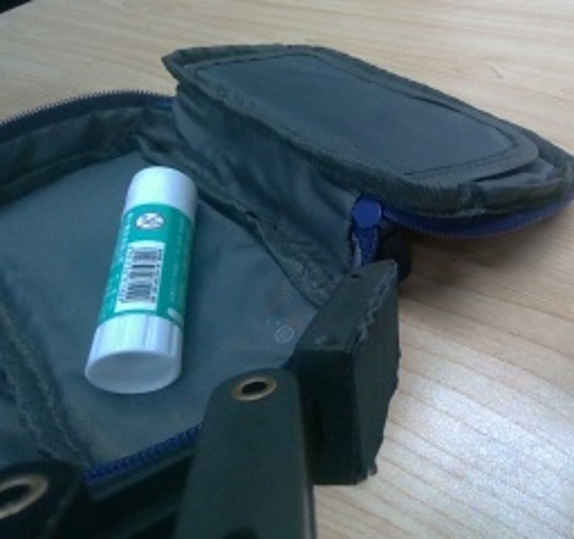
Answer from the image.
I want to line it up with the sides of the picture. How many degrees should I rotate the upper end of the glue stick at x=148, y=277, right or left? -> Turn it 8° left
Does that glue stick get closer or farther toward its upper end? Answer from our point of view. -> Farther
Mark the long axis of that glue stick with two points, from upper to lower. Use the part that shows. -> x=164, y=167 and x=133, y=391
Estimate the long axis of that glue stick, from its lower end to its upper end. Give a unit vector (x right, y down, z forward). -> [-0.06, -0.74, 0.67]
